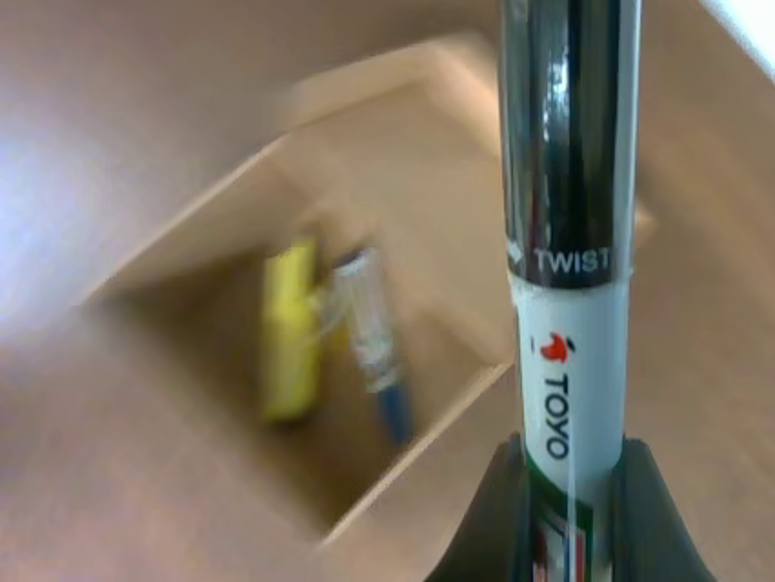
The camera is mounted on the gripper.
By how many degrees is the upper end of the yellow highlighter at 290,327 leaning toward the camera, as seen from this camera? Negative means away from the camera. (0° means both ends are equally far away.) -7
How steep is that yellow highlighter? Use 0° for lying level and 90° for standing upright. 1°
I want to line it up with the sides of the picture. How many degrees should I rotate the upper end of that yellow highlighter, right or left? Turn it left by 1°
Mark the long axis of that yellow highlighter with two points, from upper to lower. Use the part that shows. 292,236 and 289,420
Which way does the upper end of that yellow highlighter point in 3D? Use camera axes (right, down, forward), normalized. x=-0.02, y=-0.99, z=0.16
